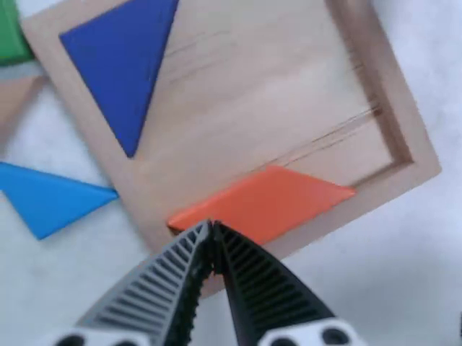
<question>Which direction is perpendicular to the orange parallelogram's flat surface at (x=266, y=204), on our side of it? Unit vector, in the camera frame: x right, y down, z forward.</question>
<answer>[0.05, 0.09, -1.00]</answer>
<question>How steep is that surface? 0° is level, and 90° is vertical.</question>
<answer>3 degrees</answer>
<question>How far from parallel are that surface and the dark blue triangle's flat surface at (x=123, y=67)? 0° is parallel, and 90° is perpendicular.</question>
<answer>2 degrees</answer>
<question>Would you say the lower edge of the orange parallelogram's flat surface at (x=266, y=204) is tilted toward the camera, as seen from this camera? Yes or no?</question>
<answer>no</answer>
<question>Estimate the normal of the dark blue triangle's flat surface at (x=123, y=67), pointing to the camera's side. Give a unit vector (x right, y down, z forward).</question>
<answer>[0.07, 0.11, -0.99]</answer>
